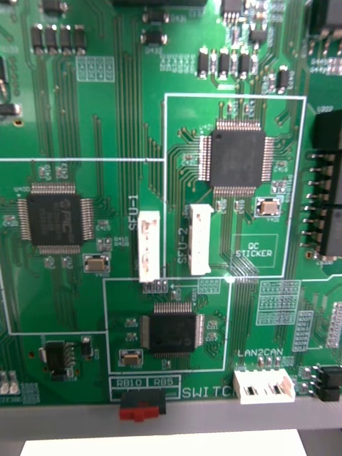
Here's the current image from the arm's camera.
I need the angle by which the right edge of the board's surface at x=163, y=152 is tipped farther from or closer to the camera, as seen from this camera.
2° farther
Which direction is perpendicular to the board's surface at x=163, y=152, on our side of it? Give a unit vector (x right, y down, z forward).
[0.06, 0.27, -0.96]
